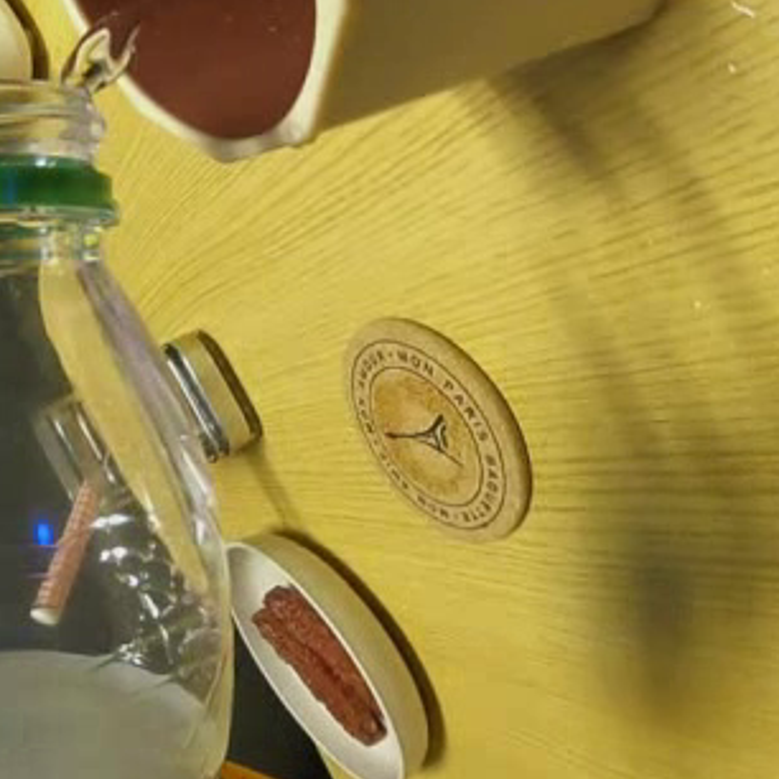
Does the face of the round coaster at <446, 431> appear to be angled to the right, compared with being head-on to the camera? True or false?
false
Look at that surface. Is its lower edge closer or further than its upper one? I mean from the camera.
further
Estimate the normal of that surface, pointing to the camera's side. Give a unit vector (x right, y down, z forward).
x=-0.77, y=0.44, z=-0.47
